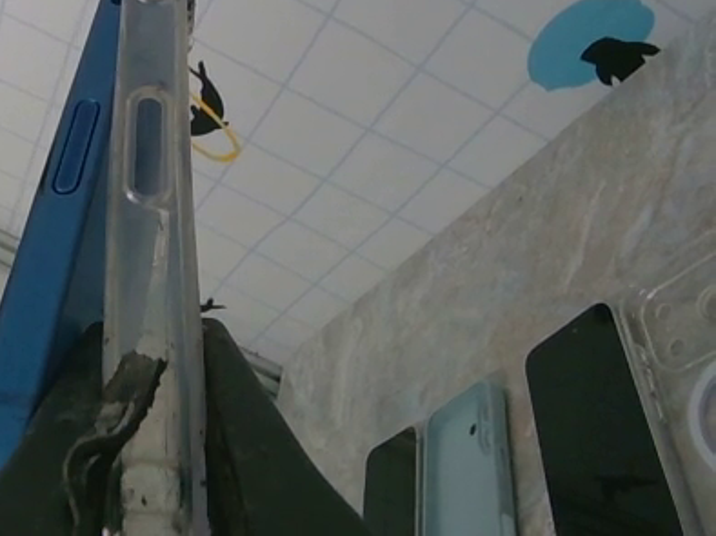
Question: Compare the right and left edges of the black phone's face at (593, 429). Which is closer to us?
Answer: Right.

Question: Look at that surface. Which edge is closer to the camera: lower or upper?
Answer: Lower.

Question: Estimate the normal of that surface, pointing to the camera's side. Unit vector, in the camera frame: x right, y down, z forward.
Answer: x=-0.85, y=-0.38, z=-0.36

